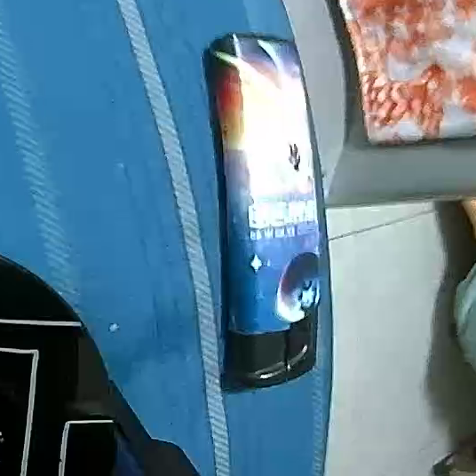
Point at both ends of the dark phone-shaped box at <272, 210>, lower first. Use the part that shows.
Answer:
<270, 389> and <250, 31>
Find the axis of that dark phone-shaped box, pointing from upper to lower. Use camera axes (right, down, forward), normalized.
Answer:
(0.04, 1.00, 0.09)
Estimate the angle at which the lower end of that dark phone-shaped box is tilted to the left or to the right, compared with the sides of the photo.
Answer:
3° to the right
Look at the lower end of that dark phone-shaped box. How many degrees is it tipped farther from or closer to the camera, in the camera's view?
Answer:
3° farther from the camera
